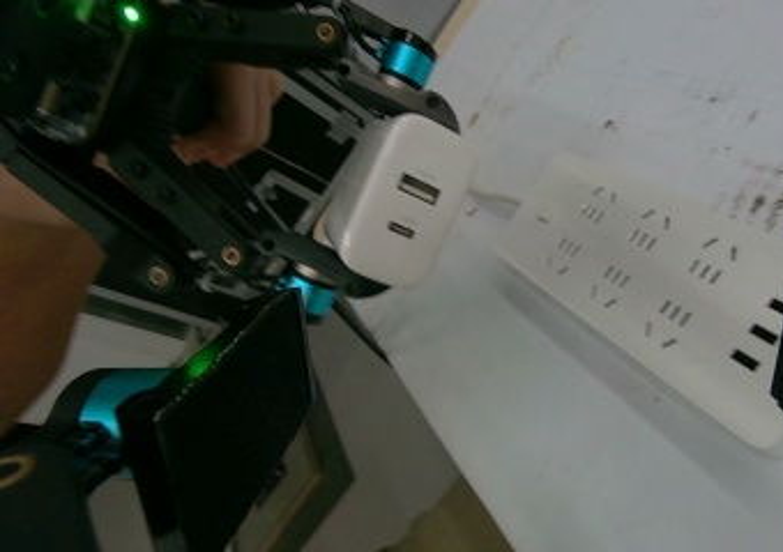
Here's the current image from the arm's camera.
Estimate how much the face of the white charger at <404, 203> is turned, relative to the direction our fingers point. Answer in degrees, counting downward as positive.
-4

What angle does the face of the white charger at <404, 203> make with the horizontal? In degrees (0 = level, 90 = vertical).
71 deg

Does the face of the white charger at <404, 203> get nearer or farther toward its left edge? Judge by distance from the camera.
nearer

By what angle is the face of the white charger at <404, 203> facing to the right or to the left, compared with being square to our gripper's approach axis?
right by 18 deg

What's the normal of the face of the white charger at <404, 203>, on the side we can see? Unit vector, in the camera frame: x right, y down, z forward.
[0.14, 0.23, -0.96]

